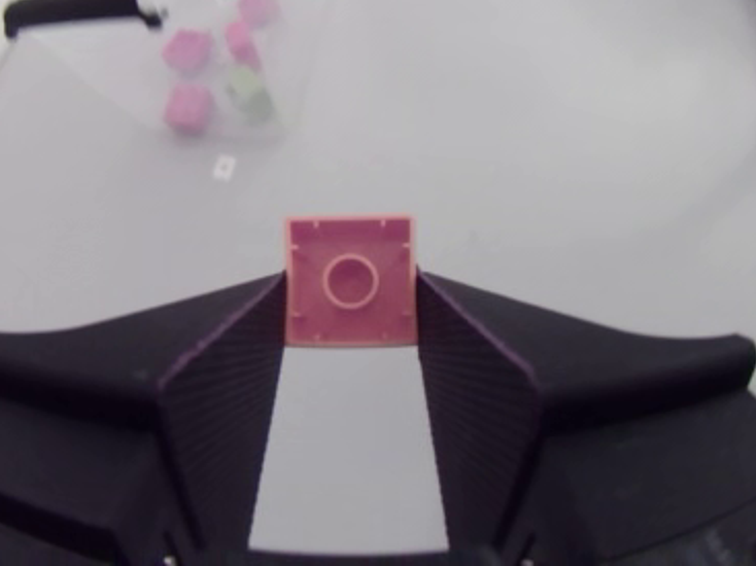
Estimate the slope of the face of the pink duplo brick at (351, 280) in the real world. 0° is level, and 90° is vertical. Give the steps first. Normal (right, down, forward): [0.04, 0.03, -1.00]
Up: [-0.08, -0.21, -0.97]
Result: 16 degrees
